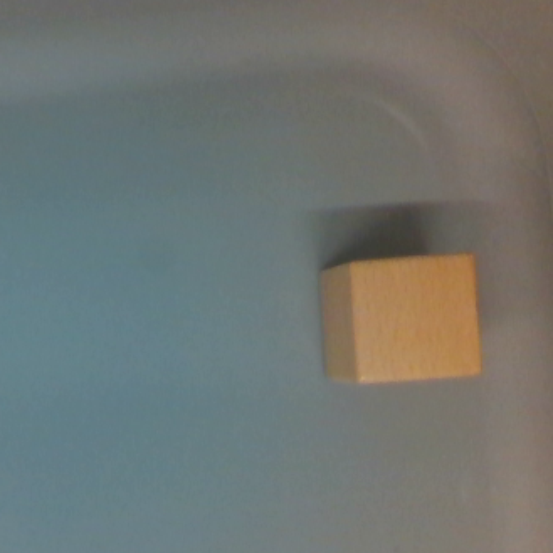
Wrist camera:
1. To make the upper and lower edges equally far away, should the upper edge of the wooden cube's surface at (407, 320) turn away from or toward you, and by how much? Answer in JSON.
{"turn": "toward", "degrees": 1}
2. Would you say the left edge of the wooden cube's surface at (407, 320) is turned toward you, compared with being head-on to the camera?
Yes.
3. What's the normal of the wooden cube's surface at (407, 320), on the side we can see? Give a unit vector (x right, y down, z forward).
[0.21, -0.06, -0.98]
